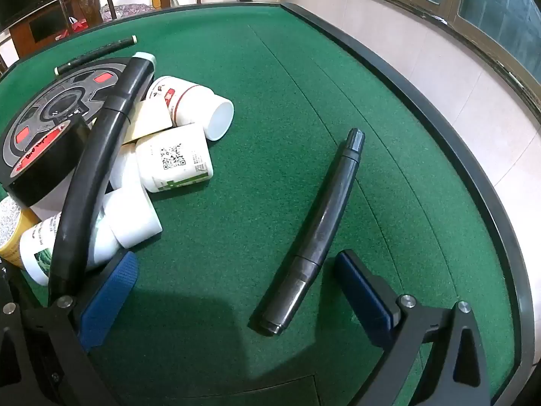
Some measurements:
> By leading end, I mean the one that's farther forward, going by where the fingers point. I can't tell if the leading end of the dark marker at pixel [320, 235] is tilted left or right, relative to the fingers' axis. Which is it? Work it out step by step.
Ends: upper [359, 129]; lower [266, 334]
Axis, lower to upper (right, down, forward): (0.46, -0.74, 0.49)
Fingers: (-0.13, -0.34, 0.93)
Result: Right.
